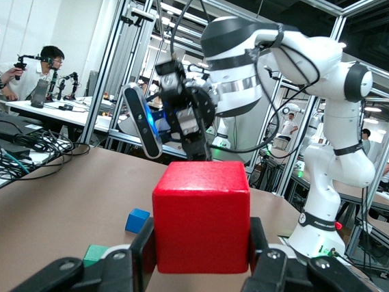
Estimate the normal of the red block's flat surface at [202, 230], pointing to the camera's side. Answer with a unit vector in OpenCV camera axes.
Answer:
(-0.09, 0.21, -0.97)
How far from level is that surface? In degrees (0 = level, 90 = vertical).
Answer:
86 degrees.
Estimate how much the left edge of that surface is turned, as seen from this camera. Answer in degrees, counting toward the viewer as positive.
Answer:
-4
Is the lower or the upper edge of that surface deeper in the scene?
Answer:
Lower.
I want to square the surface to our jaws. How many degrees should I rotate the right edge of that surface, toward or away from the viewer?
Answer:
0 degrees.
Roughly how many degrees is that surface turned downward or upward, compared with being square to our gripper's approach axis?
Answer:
Down by 4 degrees.
